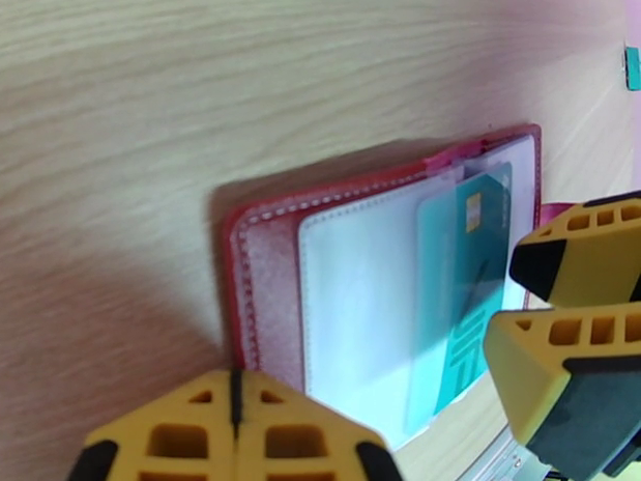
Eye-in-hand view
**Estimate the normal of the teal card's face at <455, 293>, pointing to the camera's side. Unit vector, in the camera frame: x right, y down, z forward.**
(0.58, 0.23, -0.78)

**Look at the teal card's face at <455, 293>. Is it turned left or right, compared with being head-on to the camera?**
Right.

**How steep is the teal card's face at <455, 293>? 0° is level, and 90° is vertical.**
4 degrees.

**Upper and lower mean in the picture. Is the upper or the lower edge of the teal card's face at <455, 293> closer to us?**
The upper edge.

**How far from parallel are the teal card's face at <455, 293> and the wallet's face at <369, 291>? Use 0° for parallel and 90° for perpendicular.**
1 degree.

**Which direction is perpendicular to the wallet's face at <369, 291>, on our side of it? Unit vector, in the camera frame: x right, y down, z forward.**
(0.57, 0.23, -0.79)

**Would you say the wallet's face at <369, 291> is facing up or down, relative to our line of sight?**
Down.

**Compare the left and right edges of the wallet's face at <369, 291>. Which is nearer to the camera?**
The left edge.

